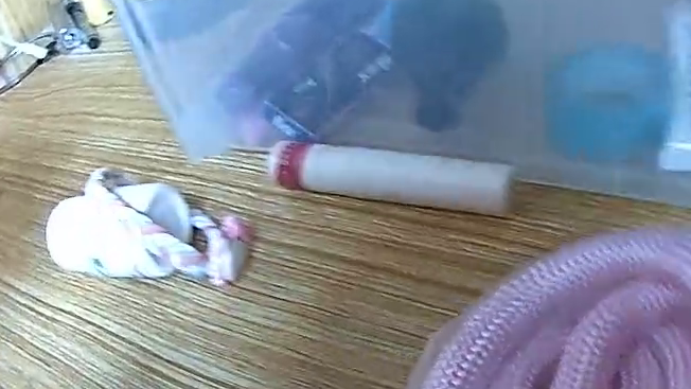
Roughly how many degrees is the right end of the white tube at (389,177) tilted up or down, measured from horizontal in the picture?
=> 7 deg down.
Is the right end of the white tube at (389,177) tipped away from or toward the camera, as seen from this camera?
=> Toward the camera.
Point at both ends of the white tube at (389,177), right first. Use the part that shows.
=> (511,194) and (268,163)
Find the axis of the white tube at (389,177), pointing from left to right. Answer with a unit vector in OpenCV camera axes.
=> x=0.84, y=0.12, z=-0.52
